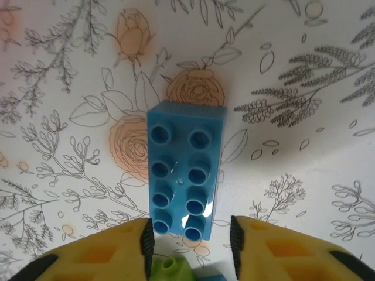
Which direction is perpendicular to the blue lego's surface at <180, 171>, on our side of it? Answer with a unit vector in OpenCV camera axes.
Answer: x=-0.23, y=0.36, z=-0.91
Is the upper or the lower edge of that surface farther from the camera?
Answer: Lower.
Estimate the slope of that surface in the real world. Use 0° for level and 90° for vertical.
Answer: 1 deg.
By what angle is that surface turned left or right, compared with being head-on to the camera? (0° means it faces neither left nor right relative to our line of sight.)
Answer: Left by 17 deg.
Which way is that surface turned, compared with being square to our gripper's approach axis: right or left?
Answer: Left.
